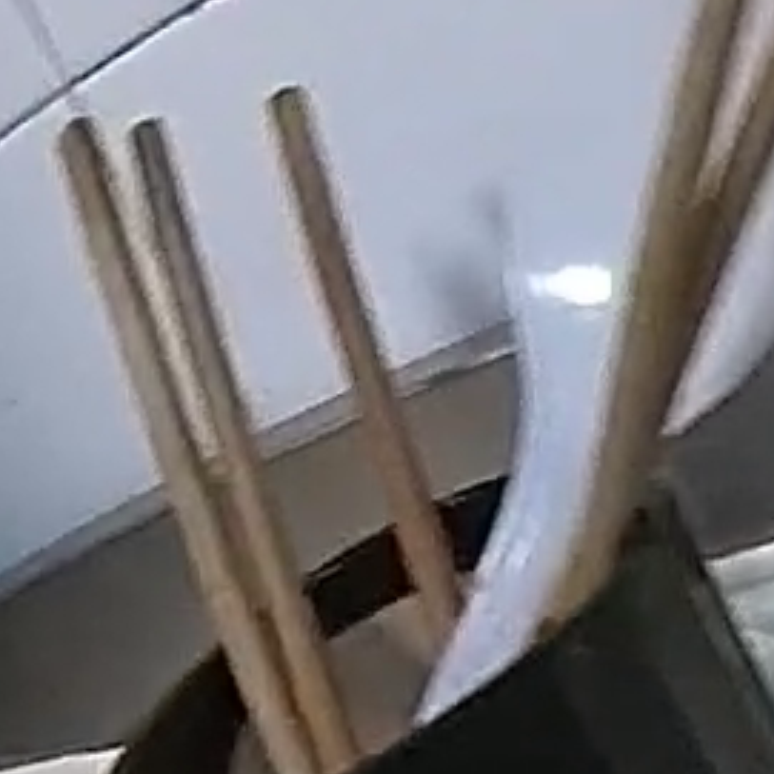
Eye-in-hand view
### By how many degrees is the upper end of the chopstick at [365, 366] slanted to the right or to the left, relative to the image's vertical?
left by 18°

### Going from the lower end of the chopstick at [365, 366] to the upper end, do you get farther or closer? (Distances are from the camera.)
farther

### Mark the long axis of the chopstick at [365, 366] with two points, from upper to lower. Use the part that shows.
[281, 88] and [458, 644]

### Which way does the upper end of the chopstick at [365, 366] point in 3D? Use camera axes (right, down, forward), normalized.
(-0.29, -0.81, 0.52)

